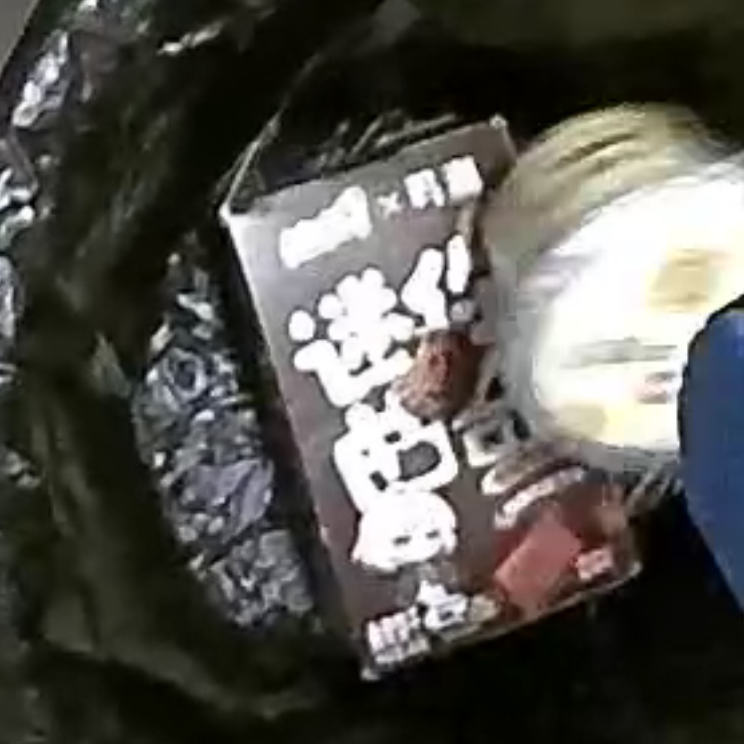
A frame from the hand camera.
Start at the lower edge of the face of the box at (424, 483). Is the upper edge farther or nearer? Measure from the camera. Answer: Nearer
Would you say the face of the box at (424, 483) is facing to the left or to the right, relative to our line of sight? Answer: Right
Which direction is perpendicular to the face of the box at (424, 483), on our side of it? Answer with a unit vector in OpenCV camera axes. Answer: (0.29, 0.32, -0.90)
